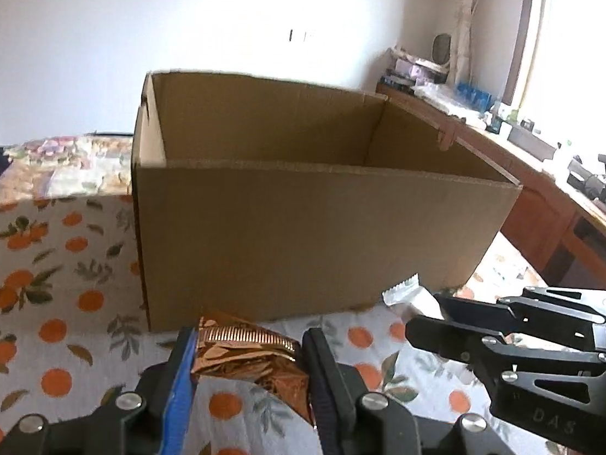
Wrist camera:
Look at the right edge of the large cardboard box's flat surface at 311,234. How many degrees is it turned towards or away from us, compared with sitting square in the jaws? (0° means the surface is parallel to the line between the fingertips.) Away by 14°.
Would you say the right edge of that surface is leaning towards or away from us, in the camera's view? Away.
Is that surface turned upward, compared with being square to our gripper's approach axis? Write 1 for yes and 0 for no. 0
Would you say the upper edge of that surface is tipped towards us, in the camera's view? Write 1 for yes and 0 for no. 1
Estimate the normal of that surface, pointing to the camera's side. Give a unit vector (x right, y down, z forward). [0.36, 0.63, -0.69]
